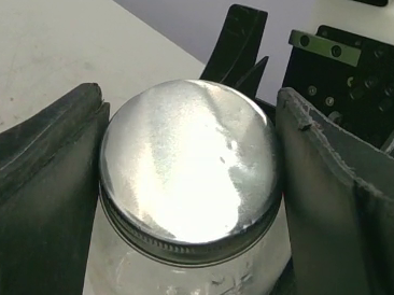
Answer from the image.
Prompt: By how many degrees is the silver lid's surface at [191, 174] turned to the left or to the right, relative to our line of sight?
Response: 1° to the right

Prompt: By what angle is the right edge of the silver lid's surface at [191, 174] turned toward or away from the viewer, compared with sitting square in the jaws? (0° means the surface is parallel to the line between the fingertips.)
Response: 3° away from the viewer

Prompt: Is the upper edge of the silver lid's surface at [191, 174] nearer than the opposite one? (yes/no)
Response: no

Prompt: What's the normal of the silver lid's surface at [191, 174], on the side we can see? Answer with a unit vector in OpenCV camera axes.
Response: [0.03, -0.49, -0.87]

